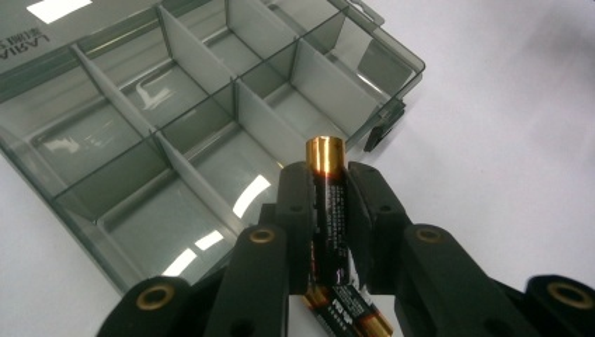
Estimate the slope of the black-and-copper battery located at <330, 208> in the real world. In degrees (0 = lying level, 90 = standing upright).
7 degrees
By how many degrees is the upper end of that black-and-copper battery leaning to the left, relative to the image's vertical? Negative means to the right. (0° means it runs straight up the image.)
3
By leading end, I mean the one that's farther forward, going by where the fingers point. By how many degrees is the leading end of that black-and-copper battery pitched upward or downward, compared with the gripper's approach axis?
58 degrees up
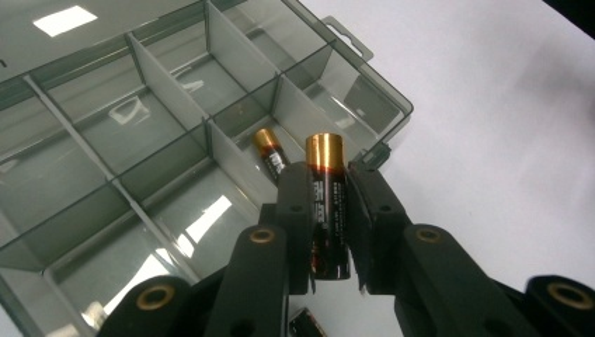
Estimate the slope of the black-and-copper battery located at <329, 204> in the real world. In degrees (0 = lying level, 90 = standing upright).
16 degrees
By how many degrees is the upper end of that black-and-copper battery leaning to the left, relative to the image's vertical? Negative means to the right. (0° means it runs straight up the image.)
4
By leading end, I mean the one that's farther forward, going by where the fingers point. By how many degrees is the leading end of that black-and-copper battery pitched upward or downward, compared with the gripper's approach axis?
66 degrees up
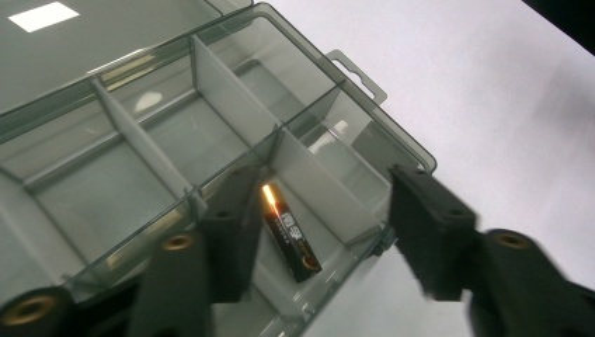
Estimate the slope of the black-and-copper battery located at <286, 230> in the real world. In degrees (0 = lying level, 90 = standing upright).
1 degree
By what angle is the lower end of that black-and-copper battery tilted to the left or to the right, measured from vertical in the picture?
27 degrees right
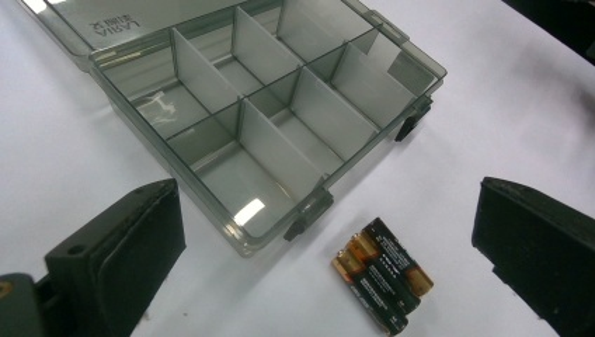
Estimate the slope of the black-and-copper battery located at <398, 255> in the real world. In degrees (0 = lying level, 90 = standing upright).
1 degree
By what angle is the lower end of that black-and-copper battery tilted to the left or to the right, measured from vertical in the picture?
40 degrees right
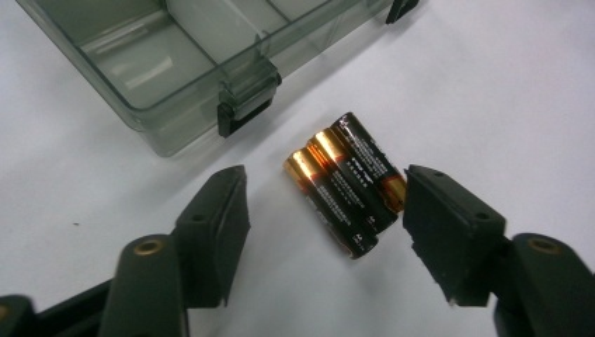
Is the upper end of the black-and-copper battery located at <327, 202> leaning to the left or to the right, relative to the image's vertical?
left
